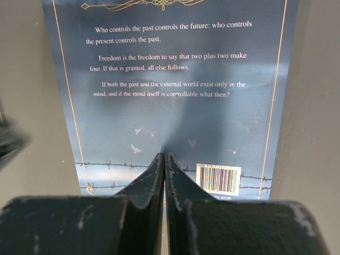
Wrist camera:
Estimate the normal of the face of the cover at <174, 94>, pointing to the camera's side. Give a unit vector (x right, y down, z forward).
x=-0.14, y=0.32, z=-0.94
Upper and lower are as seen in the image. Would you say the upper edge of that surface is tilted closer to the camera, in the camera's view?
yes
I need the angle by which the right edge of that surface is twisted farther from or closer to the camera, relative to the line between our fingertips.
9 deg closer to the camera
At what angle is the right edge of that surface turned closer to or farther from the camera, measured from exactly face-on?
7 deg closer to the camera
